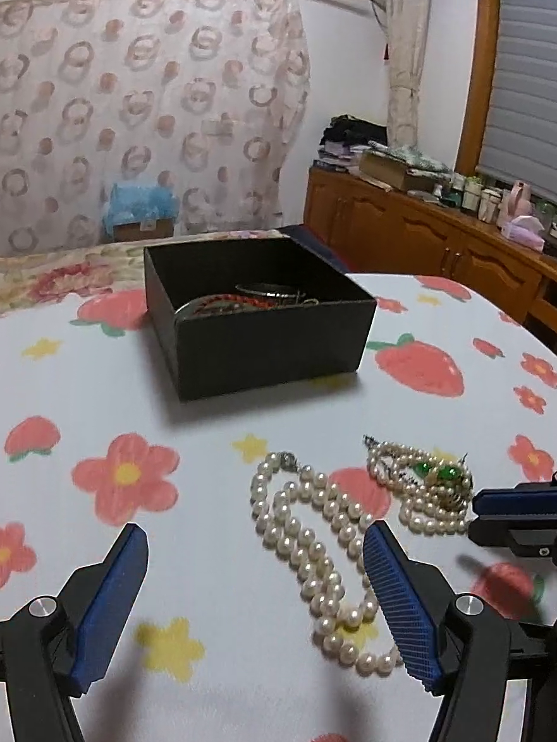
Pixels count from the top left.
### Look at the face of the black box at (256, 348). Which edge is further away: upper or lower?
Lower

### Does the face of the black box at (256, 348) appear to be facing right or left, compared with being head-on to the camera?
Right

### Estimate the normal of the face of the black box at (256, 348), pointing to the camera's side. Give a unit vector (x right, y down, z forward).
(0.41, 0.59, -0.70)

